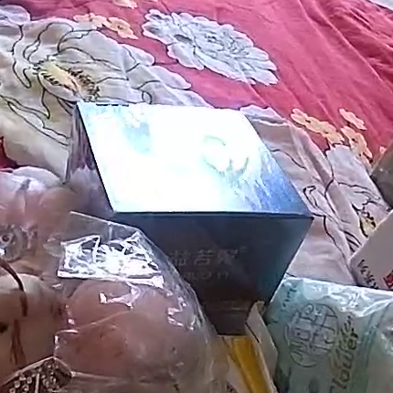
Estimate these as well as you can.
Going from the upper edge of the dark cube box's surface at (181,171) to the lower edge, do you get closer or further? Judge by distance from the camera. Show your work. Normal (right, down, forward): x=0.25, y=-0.77, z=-0.59
Result: Closer.
